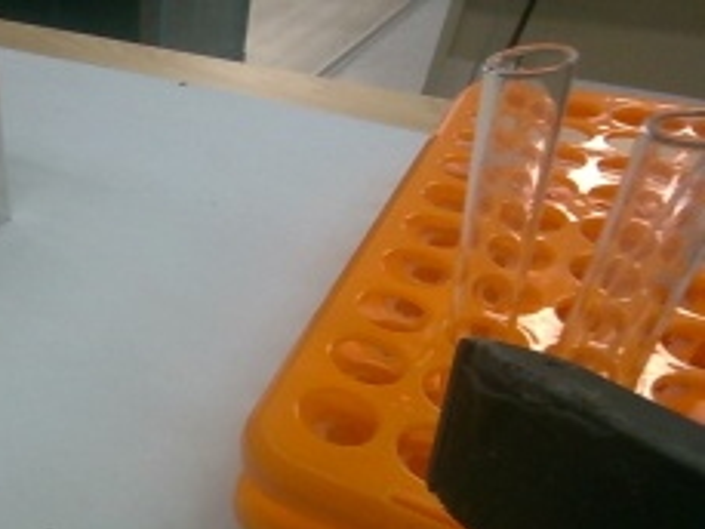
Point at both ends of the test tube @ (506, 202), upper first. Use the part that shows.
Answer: (529, 46) and (485, 343)
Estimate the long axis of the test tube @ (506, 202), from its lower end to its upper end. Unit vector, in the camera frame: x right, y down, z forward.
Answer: (-0.06, -0.72, -0.70)
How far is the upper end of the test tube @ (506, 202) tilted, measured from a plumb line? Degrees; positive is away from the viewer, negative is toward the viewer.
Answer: -14
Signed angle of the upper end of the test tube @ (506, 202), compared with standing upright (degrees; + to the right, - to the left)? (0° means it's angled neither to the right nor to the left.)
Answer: -12
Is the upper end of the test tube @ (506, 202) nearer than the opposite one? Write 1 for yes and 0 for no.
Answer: 1
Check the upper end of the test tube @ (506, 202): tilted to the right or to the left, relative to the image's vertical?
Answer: To the right
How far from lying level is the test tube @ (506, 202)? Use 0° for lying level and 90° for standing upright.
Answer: 72°
